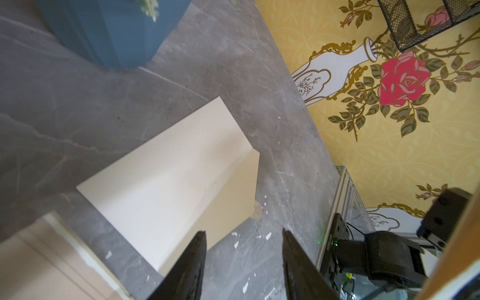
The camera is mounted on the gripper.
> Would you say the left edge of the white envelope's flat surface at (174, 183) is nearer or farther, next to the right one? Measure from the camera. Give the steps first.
Normal (right, down, forward): x=0.64, y=-0.27, z=-0.72
Result: nearer
